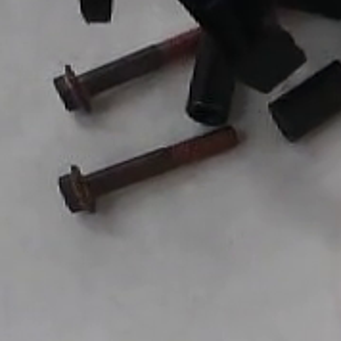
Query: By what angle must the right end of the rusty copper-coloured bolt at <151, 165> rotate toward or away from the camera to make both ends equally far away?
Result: turn it 4 degrees away from the camera
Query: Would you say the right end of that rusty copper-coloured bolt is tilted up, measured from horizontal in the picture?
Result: yes
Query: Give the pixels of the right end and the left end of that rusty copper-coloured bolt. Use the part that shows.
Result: <238, 134> and <62, 196>
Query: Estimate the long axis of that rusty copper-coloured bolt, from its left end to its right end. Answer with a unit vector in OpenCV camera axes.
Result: (0.94, -0.35, -0.05)
